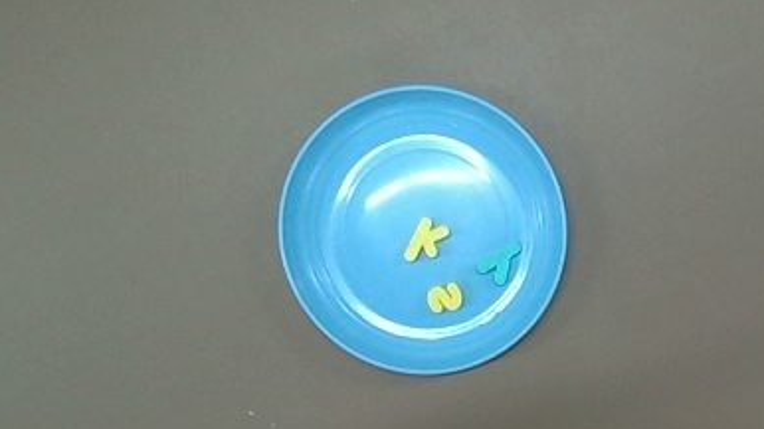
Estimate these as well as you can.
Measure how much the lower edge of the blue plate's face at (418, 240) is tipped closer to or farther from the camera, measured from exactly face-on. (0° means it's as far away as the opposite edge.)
0 deg

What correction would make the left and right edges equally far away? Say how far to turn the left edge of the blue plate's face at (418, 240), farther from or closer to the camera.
turn it 5 deg closer to the camera

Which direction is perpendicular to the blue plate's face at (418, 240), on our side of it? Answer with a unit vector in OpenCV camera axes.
x=-0.13, y=-0.03, z=-0.99

